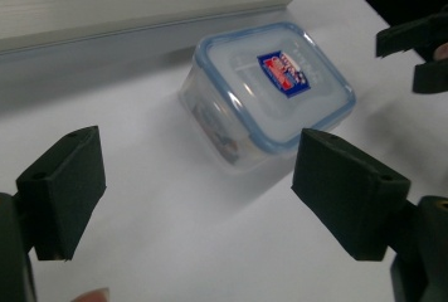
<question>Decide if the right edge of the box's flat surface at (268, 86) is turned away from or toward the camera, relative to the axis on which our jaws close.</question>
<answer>away</answer>
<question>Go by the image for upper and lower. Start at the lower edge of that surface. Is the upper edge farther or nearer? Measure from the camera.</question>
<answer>farther</answer>
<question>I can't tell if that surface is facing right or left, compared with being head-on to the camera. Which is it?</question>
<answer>right</answer>
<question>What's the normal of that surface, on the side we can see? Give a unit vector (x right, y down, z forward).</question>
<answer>x=0.47, y=-0.43, z=-0.77</answer>
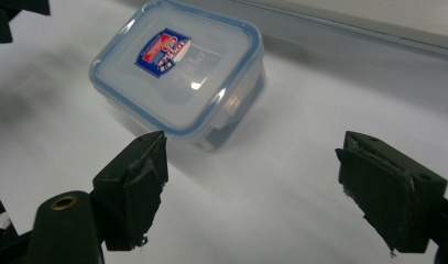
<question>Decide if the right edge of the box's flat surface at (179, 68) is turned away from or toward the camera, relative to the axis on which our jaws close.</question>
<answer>toward</answer>
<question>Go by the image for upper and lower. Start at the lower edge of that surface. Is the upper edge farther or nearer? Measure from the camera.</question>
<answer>farther</answer>
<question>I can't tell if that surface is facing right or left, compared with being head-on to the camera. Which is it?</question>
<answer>left</answer>
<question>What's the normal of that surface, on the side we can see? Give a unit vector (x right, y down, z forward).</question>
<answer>x=-0.31, y=-0.38, z=-0.87</answer>
